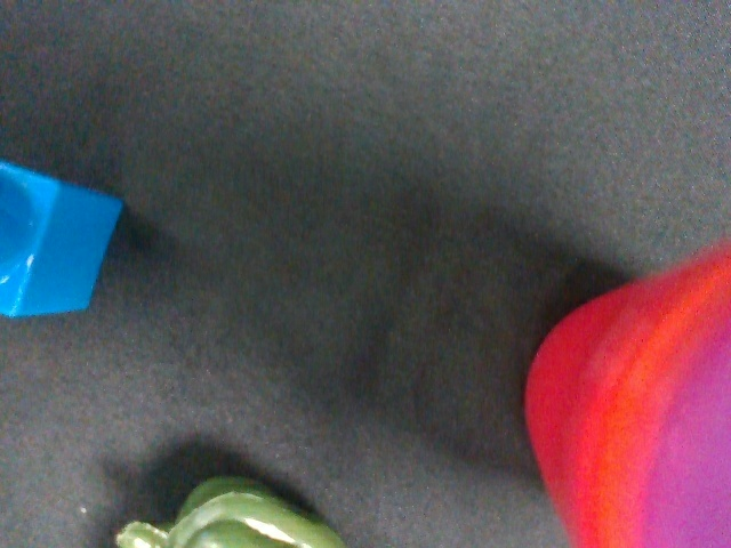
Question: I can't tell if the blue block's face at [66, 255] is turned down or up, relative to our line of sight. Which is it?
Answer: Down.

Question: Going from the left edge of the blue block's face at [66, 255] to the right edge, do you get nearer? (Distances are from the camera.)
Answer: No.

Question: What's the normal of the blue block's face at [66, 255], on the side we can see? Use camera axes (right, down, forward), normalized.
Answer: [0.95, 0.30, -0.04]

